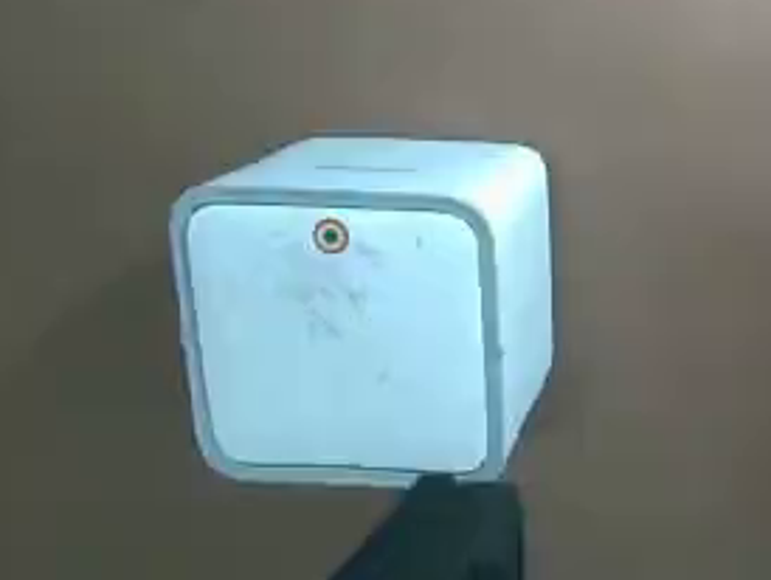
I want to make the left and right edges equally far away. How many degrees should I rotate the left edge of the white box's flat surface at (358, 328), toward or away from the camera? turn it 24° toward the camera
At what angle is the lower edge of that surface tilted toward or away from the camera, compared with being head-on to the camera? 25° away
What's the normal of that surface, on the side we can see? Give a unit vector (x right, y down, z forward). [-0.36, 0.37, -0.86]
